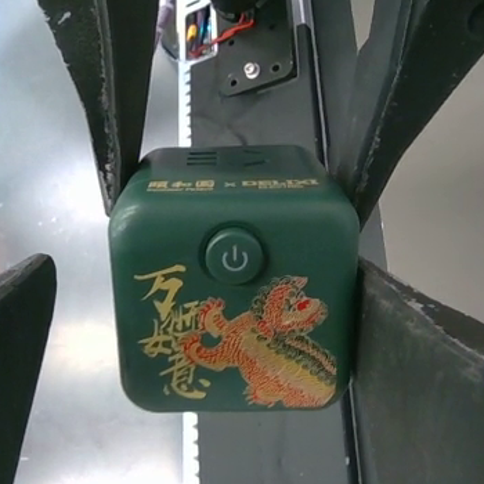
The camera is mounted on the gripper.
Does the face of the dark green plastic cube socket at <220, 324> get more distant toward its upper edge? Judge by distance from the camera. no
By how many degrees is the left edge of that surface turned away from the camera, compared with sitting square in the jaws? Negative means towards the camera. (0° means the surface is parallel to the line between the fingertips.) 1
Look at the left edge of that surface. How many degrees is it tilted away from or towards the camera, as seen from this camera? 1° towards
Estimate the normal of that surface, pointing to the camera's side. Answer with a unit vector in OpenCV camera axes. [0.05, 0.35, -0.93]
